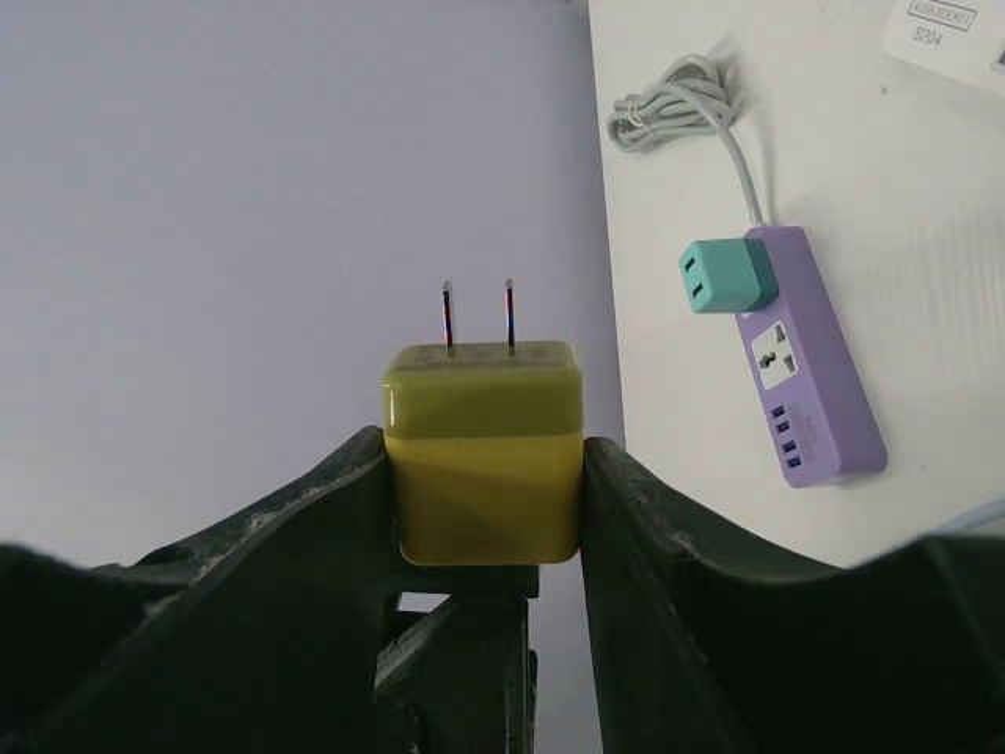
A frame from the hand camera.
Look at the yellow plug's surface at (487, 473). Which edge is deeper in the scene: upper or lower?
The lower edge.
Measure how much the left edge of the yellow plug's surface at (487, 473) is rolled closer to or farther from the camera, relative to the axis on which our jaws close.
Farther from the camera by 3°.
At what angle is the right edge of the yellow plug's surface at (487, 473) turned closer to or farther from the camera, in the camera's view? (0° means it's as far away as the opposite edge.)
Closer to the camera by 4°.
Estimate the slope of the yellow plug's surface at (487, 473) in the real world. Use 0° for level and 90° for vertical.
74°.
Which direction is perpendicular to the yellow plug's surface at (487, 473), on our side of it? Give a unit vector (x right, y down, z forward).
(-0.04, 0.34, -0.94)
